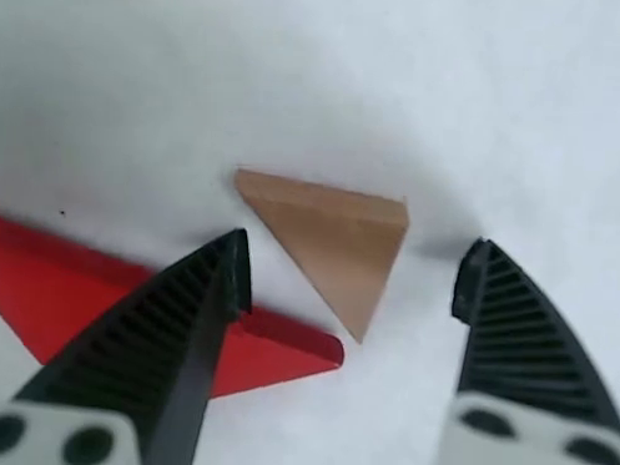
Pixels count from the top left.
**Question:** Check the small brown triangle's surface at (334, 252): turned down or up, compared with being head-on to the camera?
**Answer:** down

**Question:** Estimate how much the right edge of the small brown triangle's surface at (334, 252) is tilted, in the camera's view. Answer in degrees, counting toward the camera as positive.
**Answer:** 1

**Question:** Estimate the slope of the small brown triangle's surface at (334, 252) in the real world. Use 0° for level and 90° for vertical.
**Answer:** 1°

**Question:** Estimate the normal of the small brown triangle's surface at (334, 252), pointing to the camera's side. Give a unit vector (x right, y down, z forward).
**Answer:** (-0.04, 0.58, -0.81)

